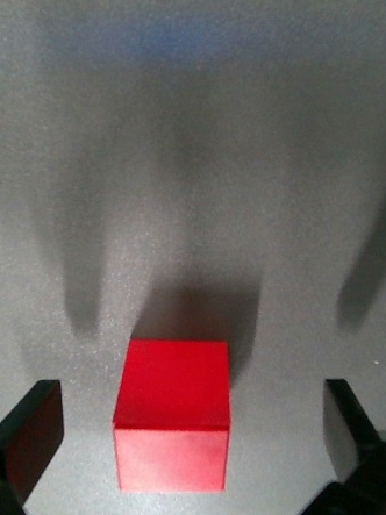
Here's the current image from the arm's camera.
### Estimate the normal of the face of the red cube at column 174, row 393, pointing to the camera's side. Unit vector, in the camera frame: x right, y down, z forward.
x=0.01, y=-0.83, z=-0.56

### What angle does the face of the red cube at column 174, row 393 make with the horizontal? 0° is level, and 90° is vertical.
88 degrees

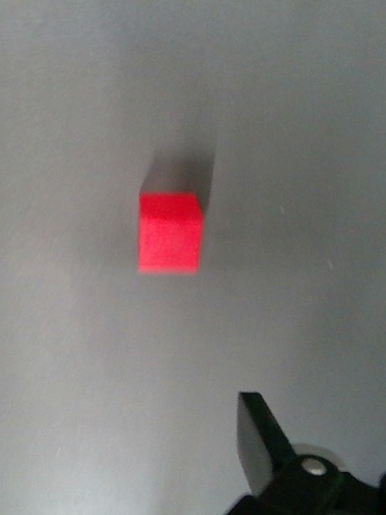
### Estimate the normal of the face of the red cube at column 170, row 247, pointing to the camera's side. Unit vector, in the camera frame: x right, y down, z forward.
x=0.09, y=0.47, z=-0.88

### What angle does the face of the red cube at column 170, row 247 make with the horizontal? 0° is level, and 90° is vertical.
3 degrees

